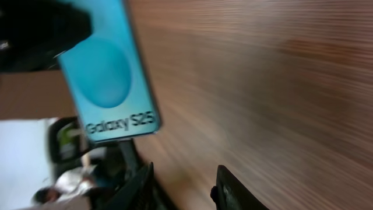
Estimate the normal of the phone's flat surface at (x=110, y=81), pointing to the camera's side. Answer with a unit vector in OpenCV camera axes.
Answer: [-0.27, 0.25, -0.93]
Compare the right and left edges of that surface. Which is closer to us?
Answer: Right.
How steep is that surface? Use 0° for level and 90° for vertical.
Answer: 37 degrees.
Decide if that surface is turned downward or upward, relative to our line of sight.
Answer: Down.
